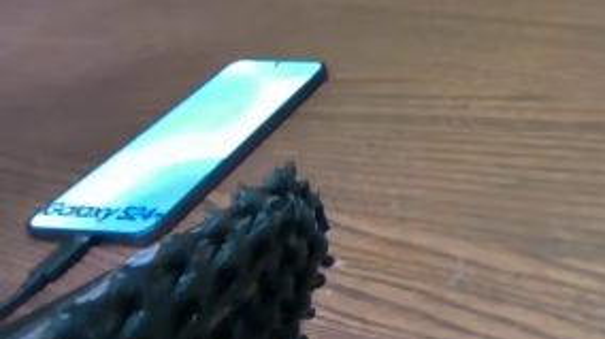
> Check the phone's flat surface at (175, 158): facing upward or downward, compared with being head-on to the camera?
upward
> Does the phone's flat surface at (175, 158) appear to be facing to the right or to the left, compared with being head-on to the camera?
to the left
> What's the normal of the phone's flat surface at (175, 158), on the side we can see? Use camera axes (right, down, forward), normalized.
(-0.30, -0.77, -0.55)
